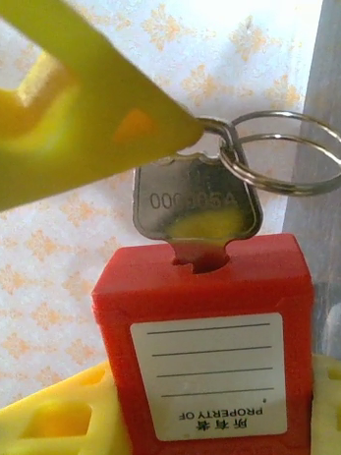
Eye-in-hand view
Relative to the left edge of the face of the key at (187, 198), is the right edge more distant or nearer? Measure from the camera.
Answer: Nearer.
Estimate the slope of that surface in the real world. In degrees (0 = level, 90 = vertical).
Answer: 84 degrees.
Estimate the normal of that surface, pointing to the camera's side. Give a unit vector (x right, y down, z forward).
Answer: (-0.19, 0.14, -0.97)
